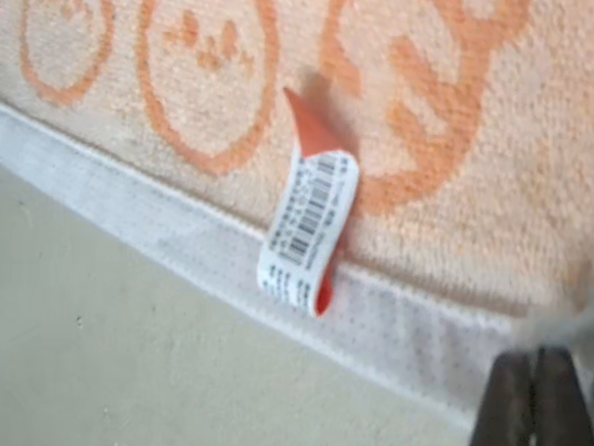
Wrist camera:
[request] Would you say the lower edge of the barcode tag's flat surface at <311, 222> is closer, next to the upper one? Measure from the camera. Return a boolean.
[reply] False
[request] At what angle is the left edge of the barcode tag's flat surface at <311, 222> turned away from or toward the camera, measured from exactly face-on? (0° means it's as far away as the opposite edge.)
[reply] 42 deg away from the camera
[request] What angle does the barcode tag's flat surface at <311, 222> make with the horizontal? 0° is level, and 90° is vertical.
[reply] 10 deg
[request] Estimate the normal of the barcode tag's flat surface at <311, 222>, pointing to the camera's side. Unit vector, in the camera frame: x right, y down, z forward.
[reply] [-0.67, 0.23, -0.71]
